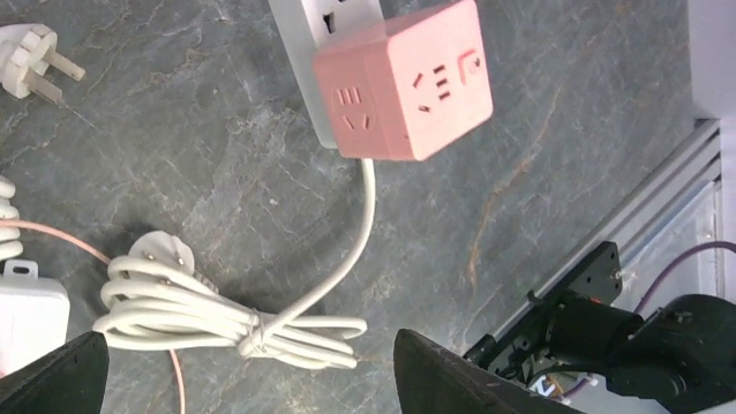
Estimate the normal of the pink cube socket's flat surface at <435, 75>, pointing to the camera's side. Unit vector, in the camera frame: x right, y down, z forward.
x=0.64, y=0.14, z=-0.75
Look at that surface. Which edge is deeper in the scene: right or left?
the right edge
